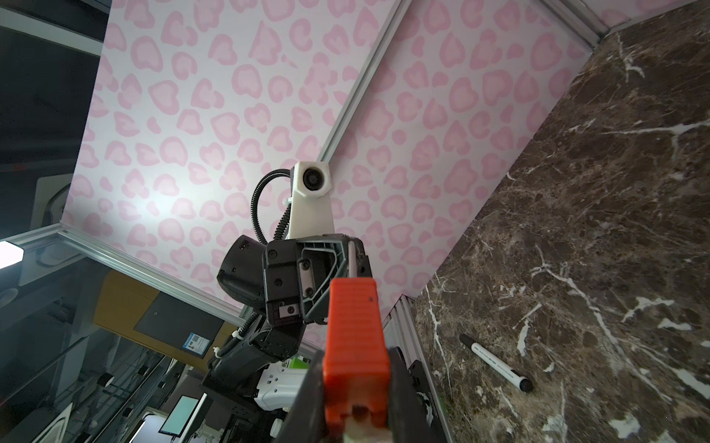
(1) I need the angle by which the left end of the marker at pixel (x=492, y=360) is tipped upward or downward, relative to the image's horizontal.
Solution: 39° up.
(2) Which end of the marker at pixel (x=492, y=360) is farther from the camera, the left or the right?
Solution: Left.
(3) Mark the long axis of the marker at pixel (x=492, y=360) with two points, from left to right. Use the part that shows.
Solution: (x=460, y=334) and (x=531, y=391)
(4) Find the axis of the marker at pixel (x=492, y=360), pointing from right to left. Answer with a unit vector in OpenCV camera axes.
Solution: (-0.16, -0.01, 0.99)
